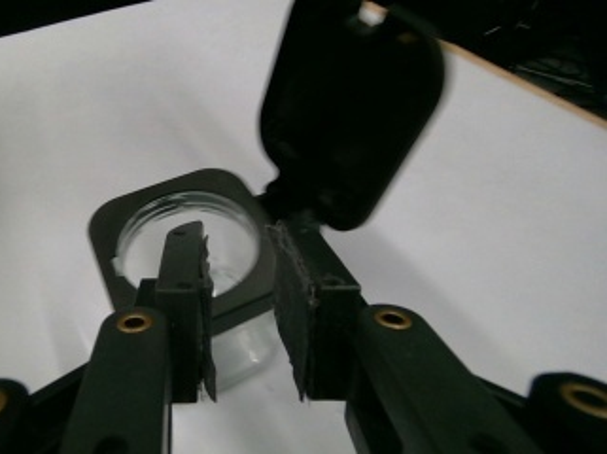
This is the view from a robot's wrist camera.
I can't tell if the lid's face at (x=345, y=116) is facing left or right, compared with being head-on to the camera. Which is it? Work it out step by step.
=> Normal (right, down, forward): x=-0.72, y=0.20, z=-0.66
Result: Left.
